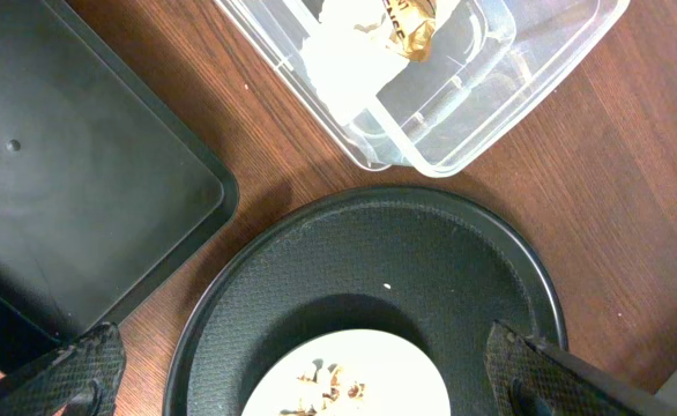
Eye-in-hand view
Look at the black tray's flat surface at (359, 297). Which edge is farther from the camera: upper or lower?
lower
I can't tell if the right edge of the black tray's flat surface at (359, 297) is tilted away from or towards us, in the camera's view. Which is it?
away
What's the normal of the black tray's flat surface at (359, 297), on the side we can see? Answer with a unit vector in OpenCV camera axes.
x=0.30, y=0.10, z=-0.95
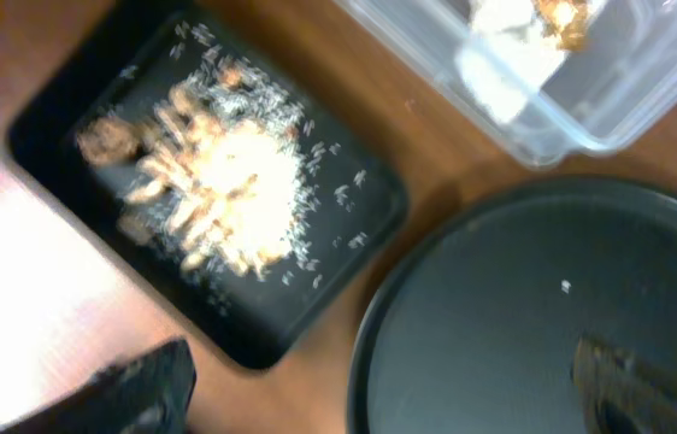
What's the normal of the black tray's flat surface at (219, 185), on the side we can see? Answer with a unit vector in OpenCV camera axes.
x=-0.14, y=-0.01, z=-0.99
